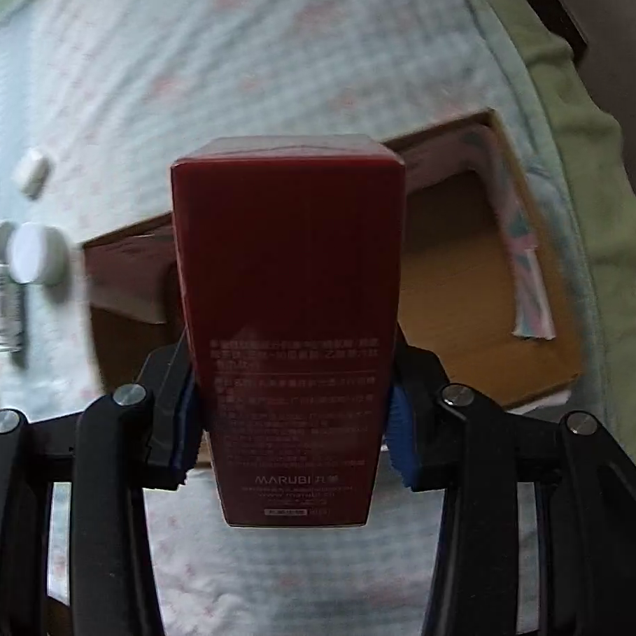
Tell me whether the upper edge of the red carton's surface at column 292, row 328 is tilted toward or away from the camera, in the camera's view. Toward the camera
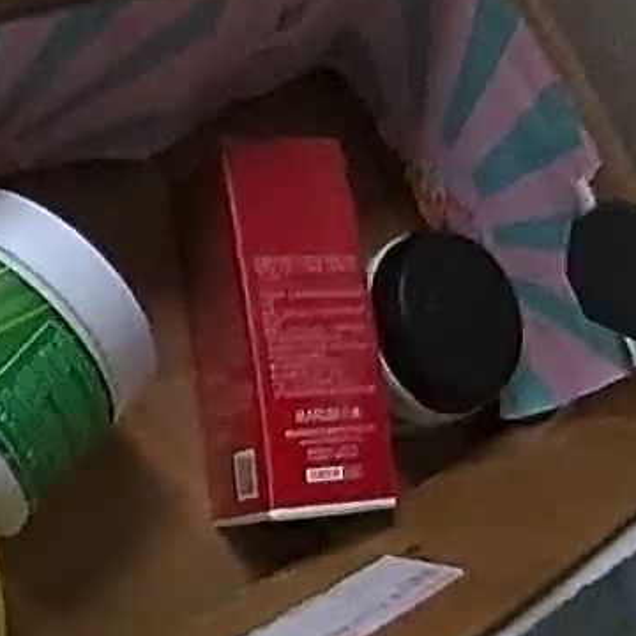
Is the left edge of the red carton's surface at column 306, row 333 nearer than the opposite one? Yes
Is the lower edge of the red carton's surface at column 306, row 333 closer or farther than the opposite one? Closer
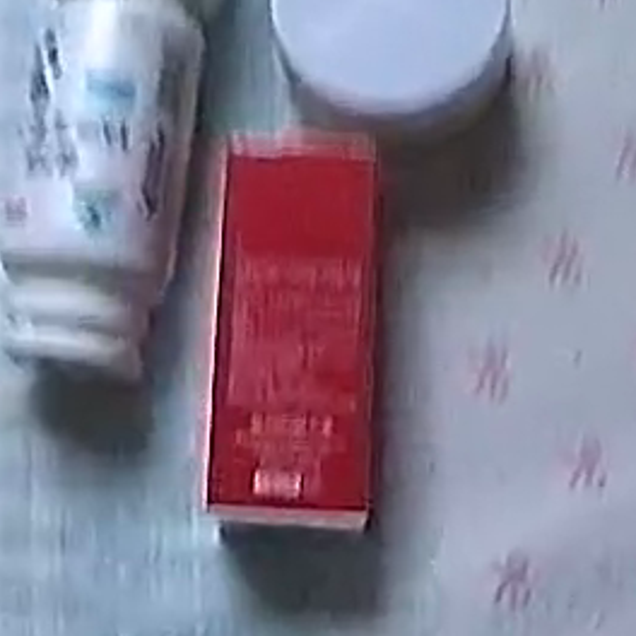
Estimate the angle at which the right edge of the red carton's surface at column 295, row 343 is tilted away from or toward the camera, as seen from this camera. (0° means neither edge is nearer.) Toward the camera by 3°
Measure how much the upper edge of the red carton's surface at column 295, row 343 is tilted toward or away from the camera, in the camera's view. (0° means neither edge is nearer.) Away from the camera by 9°
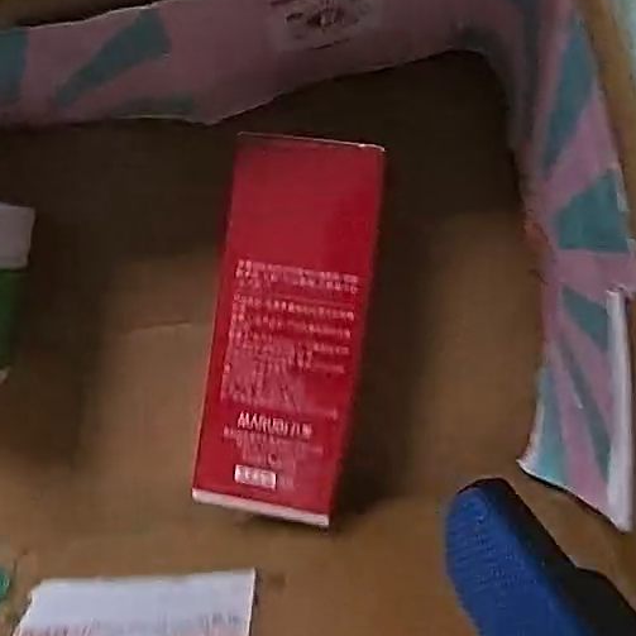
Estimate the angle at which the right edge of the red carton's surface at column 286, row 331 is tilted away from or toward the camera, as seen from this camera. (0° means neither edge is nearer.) Toward the camera by 8°
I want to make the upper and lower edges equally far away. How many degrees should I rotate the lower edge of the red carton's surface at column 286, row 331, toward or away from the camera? Turn it toward the camera by 6°
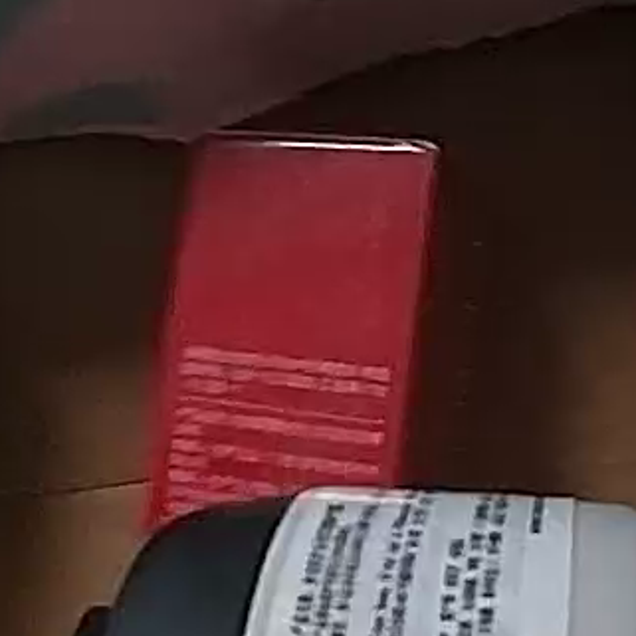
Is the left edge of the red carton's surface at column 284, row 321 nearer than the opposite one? No
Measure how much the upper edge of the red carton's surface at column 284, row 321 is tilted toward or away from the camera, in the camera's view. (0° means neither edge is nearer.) Away from the camera by 8°
